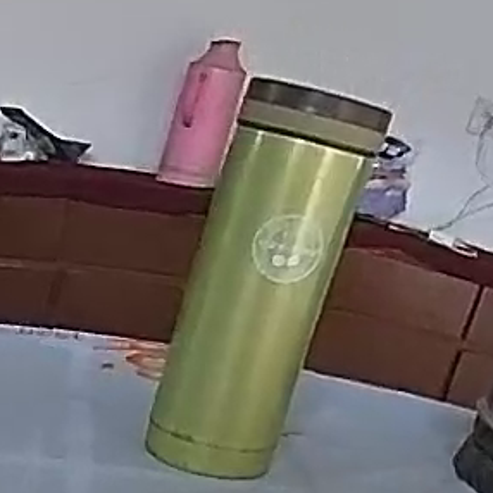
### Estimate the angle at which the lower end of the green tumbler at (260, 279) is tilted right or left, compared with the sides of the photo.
17 deg left.

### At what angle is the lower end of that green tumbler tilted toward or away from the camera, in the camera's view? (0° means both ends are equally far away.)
8 deg away from the camera.

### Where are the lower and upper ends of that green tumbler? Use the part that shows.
(204, 474) and (323, 91)

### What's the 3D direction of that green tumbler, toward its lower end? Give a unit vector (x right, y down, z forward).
[-0.26, 0.96, 0.10]

